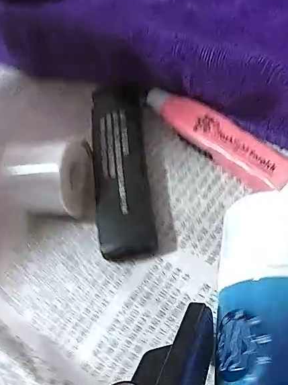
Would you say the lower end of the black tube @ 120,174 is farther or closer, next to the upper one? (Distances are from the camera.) closer
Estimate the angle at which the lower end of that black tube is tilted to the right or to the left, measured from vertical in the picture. right by 4 degrees
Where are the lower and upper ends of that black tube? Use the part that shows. 128,260 and 115,86
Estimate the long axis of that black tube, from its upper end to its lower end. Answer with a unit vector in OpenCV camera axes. [0.10, 0.84, -0.53]
